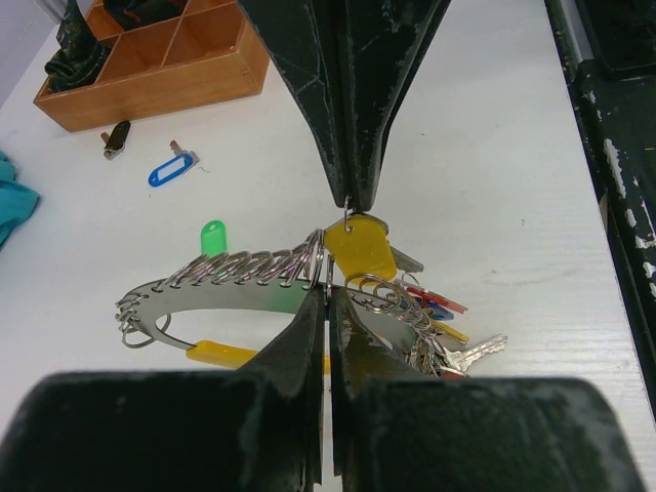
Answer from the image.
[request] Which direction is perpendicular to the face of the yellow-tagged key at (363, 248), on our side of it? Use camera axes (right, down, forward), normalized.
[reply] [0.03, 0.71, -0.70]
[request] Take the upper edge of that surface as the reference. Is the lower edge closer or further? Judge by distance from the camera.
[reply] Further.
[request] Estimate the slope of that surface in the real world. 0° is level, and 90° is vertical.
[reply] 76 deg.
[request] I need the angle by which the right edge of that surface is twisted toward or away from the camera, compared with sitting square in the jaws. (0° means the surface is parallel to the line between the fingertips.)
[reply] 2 deg away.
